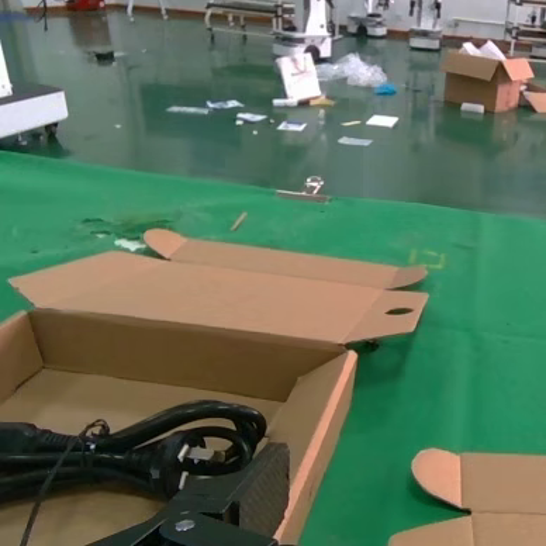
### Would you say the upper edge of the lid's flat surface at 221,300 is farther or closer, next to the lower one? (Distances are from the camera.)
Farther.

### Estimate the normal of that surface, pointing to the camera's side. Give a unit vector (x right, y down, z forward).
[0.07, -0.97, -0.22]

